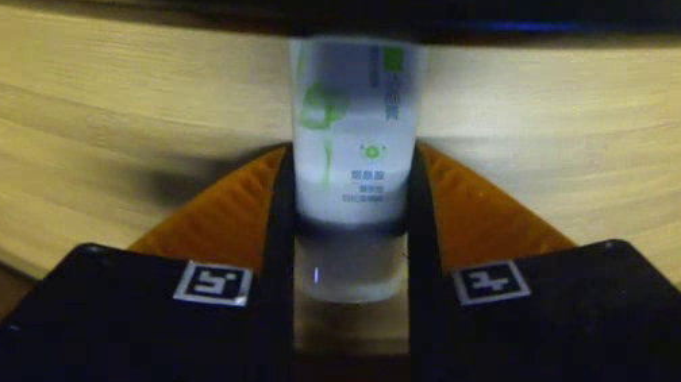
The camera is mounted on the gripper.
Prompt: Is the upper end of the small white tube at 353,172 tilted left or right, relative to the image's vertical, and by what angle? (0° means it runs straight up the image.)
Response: 0 degrees

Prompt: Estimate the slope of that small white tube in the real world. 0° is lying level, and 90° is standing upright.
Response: 5 degrees

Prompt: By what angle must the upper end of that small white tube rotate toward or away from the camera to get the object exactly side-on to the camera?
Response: Turn it away from the camera by 31 degrees

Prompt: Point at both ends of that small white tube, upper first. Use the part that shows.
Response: 352,39 and 354,301

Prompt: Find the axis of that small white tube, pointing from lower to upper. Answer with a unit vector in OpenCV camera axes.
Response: (-0.01, -0.87, -0.49)

